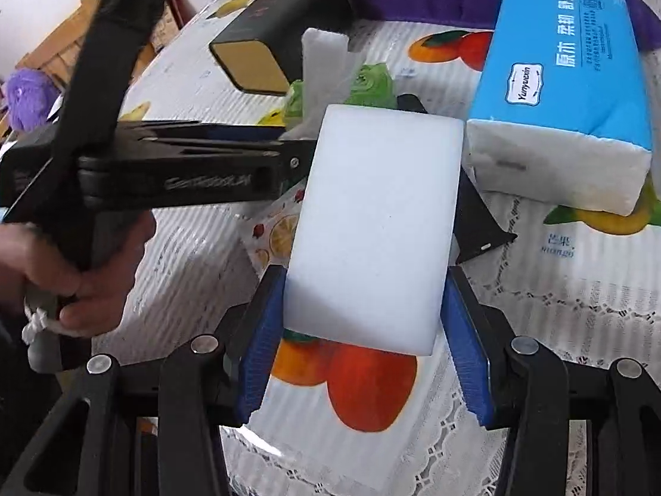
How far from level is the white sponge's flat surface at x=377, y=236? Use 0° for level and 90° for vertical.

19°

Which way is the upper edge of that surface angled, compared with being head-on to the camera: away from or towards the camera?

away from the camera

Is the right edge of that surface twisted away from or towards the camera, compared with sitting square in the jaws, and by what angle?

towards the camera by 7°

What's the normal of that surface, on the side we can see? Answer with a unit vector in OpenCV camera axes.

[-0.21, -0.16, -0.96]

